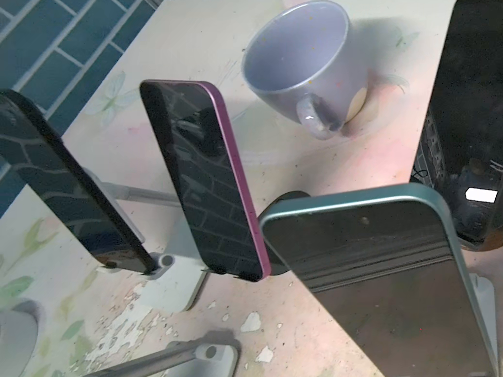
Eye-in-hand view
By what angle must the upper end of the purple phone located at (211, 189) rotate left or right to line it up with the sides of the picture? turn it right by 18 degrees
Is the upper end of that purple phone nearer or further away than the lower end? nearer
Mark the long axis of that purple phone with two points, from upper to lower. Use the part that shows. (175, 79) and (243, 285)
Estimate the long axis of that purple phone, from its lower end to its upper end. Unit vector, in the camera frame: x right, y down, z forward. [-0.21, -0.94, -0.26]
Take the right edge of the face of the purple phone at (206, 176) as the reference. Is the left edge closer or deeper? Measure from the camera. deeper
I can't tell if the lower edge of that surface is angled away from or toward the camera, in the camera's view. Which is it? away from the camera
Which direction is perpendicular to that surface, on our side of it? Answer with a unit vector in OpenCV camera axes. [-0.72, 0.33, -0.61]
